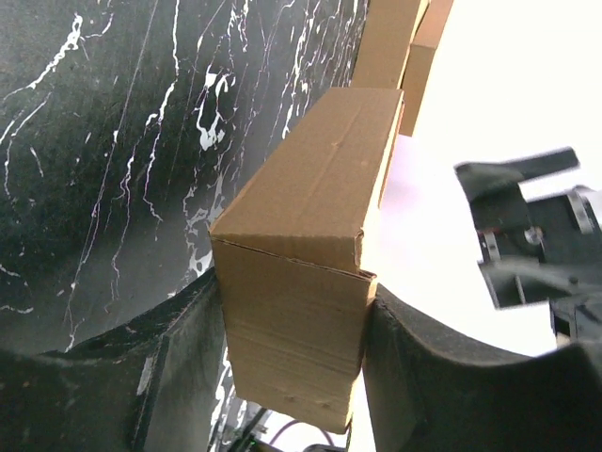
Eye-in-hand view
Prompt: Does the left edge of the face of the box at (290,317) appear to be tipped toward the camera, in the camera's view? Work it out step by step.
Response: Normal (right, down, forward): [-0.27, 0.49, -0.83]
Result: No

